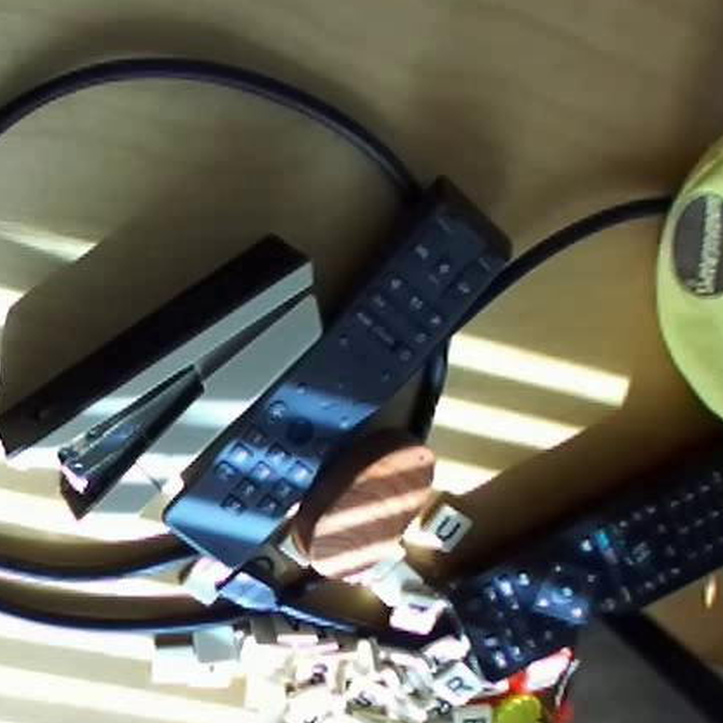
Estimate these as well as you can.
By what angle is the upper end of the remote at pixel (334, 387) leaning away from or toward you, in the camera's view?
Away by 2°.
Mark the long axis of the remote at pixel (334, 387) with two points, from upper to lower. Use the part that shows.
(492, 216) and (189, 545)
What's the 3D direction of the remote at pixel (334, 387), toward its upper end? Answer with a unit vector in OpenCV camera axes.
(0.66, -0.75, 0.06)
